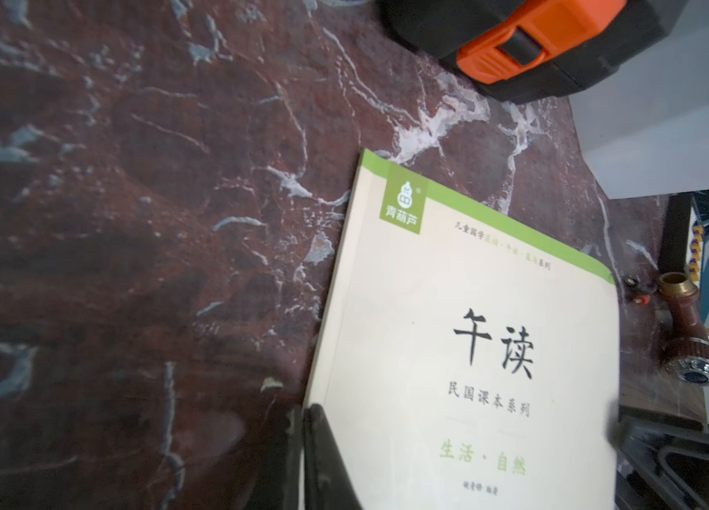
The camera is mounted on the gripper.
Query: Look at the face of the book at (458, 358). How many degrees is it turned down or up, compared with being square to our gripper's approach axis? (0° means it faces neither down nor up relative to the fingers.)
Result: 36 deg up.
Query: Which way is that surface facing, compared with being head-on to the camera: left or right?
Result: Right.
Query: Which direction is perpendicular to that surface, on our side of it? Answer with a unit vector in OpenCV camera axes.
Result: x=0.51, y=-0.15, z=-0.85
